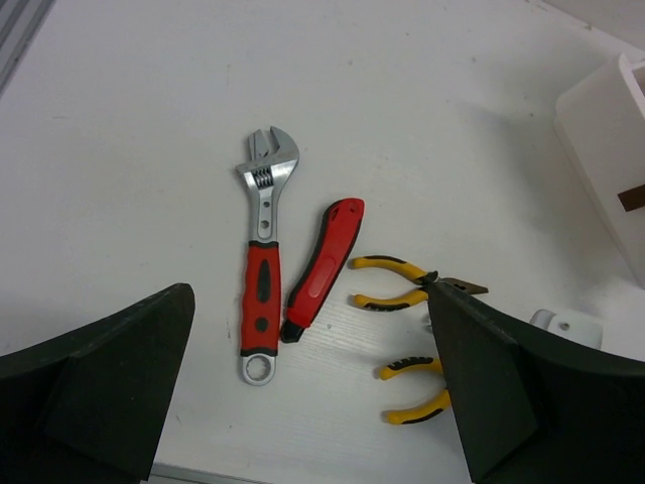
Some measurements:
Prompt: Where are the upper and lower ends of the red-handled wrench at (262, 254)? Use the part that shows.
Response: (267, 126) and (259, 384)

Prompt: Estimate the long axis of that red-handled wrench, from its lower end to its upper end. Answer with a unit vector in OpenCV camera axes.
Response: x=-0.01, y=-0.97, z=0.26

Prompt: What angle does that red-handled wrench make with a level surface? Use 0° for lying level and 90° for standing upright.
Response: 1 degree

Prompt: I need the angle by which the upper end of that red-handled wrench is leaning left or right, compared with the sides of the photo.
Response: right by 2 degrees

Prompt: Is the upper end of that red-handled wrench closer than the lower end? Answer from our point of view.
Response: no

